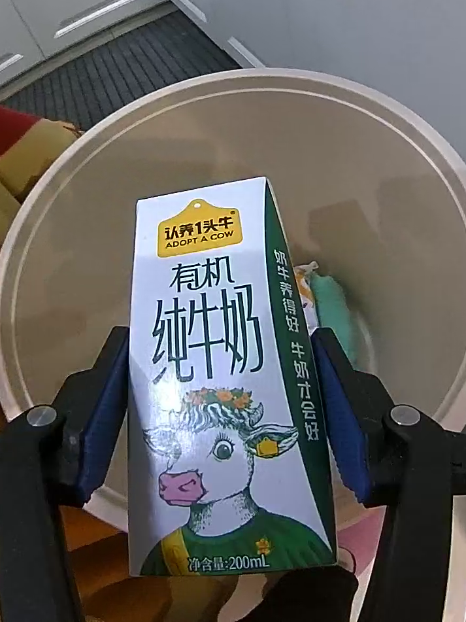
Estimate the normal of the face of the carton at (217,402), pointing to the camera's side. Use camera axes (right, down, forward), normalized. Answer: x=-0.16, y=-0.46, z=-0.87
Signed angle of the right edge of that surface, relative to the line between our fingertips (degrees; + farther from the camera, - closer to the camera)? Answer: -12
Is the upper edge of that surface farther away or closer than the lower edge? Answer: Farther away.
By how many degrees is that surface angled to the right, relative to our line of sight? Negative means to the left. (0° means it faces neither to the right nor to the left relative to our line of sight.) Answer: -12
